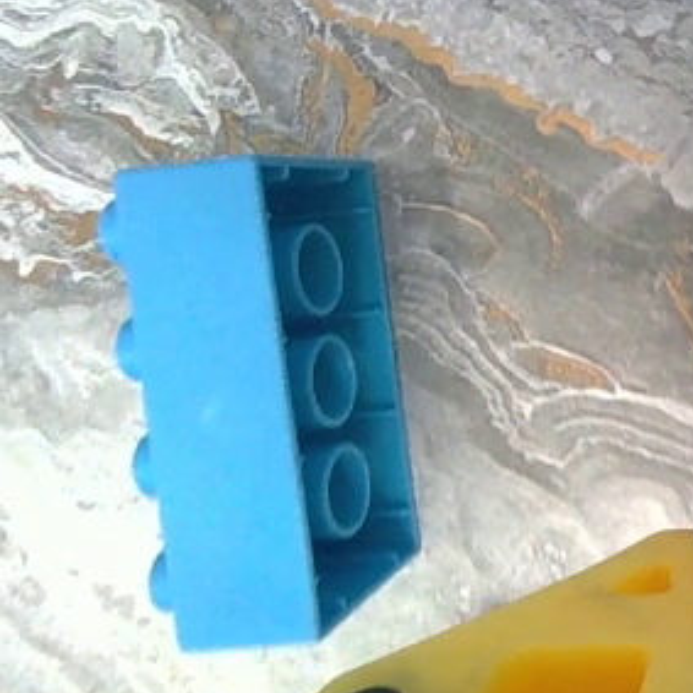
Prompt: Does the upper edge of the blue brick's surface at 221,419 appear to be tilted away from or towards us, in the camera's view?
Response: towards us

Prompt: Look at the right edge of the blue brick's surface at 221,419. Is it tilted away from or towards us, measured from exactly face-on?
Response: towards us

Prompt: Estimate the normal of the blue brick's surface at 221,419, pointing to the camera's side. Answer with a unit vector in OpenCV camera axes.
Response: [-0.45, 0.15, -0.88]

